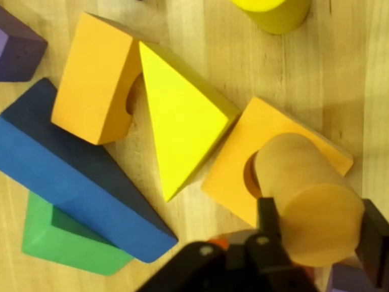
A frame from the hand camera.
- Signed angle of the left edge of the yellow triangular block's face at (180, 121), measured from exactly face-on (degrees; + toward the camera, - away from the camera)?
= -25
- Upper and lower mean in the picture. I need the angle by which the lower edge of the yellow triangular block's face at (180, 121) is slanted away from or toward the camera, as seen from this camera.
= 6 deg away from the camera
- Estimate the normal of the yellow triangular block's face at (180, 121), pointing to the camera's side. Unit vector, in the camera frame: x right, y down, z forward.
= [-0.38, 0.15, -0.91]
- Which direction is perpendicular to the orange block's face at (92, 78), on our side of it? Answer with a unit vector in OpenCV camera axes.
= [-0.33, 0.17, -0.93]
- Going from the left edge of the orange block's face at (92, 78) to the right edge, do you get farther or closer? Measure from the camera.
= closer
